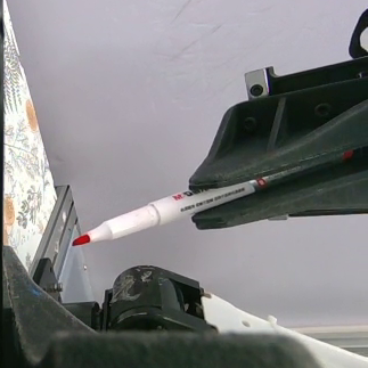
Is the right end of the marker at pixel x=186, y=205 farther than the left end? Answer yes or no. Yes.
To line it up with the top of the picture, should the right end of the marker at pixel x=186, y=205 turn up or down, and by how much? Turn it 17° down.
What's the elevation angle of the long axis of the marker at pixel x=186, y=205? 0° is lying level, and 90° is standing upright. 63°.
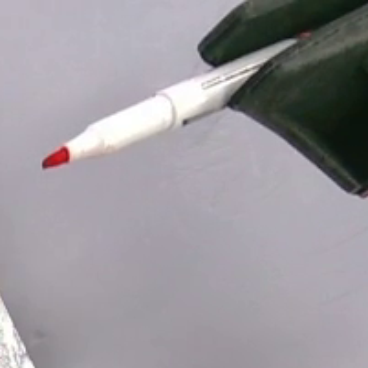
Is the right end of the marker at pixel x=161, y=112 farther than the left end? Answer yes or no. Yes.
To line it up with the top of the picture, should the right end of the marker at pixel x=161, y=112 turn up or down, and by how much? Turn it 25° down.
